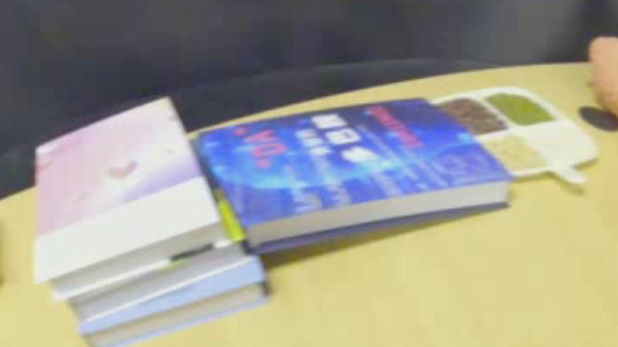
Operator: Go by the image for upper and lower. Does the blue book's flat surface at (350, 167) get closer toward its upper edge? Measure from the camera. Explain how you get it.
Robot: Normal (right, down, forward): x=-0.06, y=-0.81, z=-0.58
Result: no
